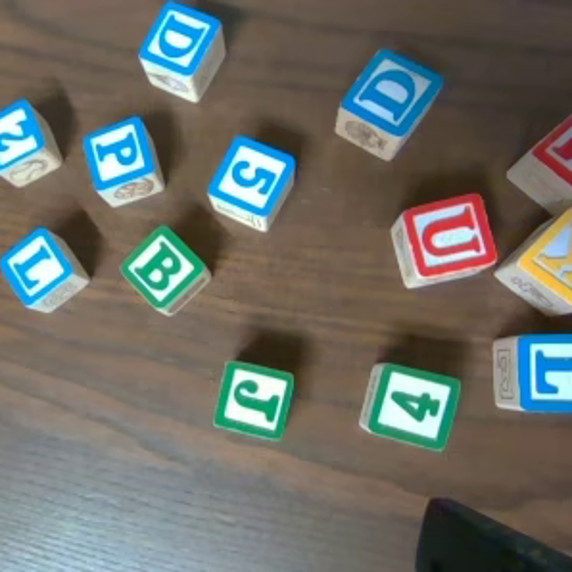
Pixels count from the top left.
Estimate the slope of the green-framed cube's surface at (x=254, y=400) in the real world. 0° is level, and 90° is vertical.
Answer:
1 degree.
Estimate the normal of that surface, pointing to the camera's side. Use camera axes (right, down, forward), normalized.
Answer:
(0.01, -0.13, -0.99)
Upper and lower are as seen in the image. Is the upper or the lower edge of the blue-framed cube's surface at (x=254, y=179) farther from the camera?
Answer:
Upper.
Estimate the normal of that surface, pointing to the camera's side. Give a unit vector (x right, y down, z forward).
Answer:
(0.01, -0.13, -0.99)
